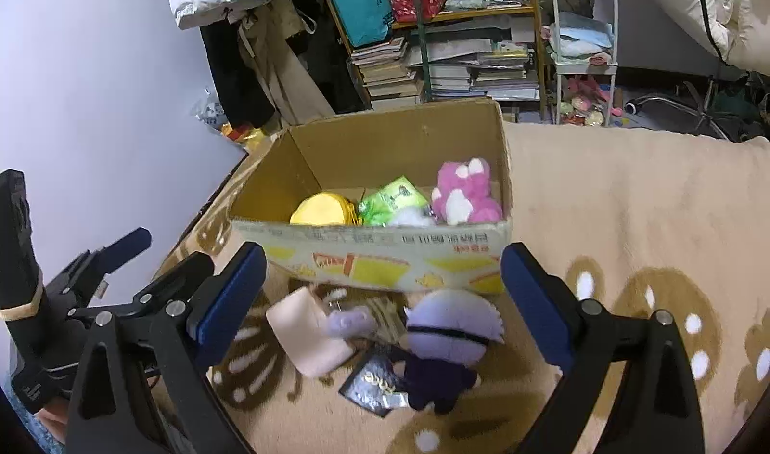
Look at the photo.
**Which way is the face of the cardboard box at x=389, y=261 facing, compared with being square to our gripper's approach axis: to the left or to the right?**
to the left

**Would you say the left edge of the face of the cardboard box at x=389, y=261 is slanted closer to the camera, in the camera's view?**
no

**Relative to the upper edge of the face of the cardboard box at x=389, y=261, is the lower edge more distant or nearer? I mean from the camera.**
more distant

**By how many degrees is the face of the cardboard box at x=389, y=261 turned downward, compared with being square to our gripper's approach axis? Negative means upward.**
29

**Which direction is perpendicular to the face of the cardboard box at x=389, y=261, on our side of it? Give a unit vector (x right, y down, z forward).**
(-0.20, 0.82, -0.54)

